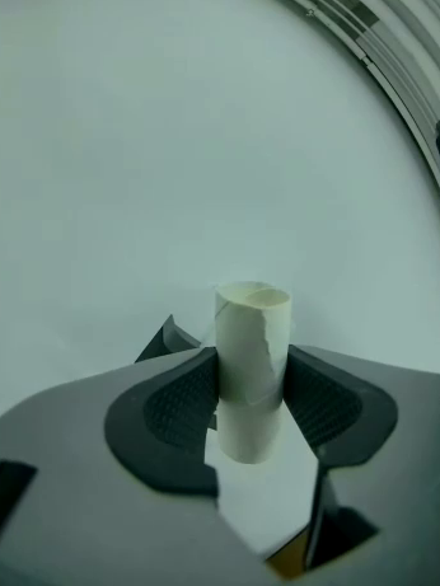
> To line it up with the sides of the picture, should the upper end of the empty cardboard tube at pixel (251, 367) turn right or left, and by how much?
turn it left by 3 degrees
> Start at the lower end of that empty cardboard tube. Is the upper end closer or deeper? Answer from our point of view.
closer
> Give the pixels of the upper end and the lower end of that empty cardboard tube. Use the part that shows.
(255, 281) and (245, 463)
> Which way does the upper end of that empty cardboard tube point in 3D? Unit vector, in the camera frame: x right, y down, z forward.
x=0.00, y=-0.95, z=-0.33
